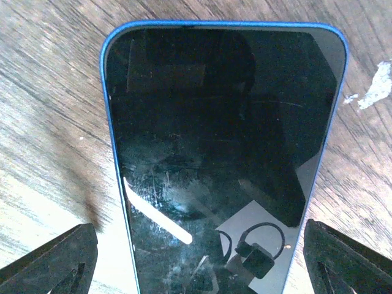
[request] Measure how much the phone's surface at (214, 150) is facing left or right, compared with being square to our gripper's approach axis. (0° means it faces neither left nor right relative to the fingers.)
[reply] 8 deg right
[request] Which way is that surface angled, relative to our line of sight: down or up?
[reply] Down
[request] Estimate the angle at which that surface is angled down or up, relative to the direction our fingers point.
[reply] 3 deg down
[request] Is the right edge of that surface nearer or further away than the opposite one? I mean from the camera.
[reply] Further away
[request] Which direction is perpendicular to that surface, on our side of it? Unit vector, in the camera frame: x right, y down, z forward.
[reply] [0.13, 0.45, -0.88]
